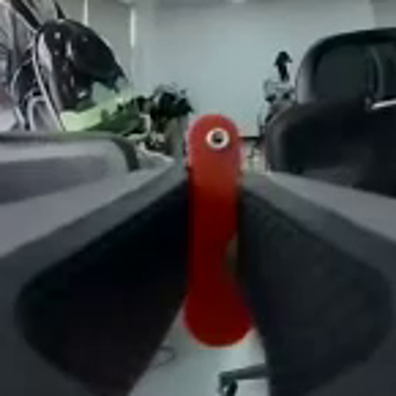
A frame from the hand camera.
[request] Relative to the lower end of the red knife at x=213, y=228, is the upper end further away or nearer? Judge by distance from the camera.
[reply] Nearer.
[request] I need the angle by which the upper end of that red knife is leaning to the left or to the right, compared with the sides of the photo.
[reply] 0°.
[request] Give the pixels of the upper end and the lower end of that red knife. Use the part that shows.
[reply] x=212, y=115 and x=214, y=348
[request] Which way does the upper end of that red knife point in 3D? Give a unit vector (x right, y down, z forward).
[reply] (-0.01, -0.95, -0.31)
